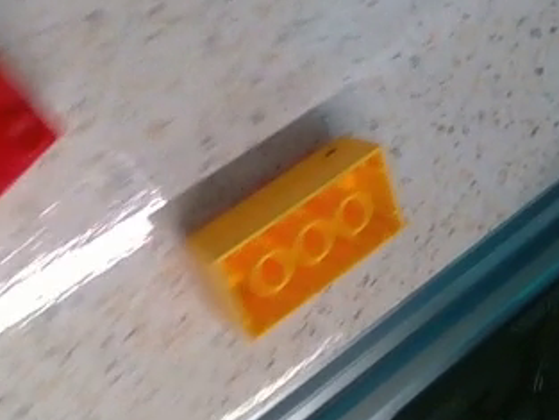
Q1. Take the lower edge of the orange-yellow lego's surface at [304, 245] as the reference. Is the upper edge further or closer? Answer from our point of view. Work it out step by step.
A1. Normal (right, down, forward): [0.55, 0.24, -0.80]
Result: closer

